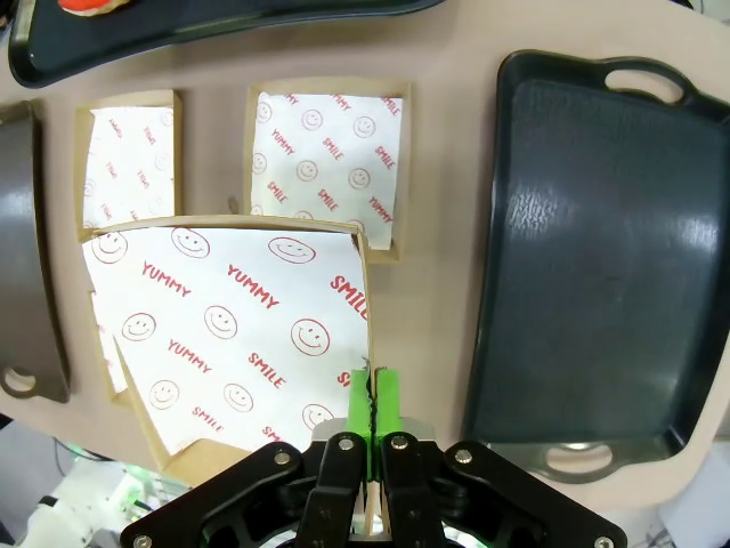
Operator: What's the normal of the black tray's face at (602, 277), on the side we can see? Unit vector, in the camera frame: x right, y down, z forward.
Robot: [-0.10, 0.26, -0.96]
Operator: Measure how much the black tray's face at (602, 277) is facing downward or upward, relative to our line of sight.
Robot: 17° down
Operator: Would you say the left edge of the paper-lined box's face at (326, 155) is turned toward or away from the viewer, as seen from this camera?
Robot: away
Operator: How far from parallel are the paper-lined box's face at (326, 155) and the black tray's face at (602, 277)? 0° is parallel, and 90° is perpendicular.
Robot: 1°
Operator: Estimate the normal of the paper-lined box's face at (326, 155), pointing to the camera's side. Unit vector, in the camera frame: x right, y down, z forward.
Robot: [-0.11, 0.27, -0.96]
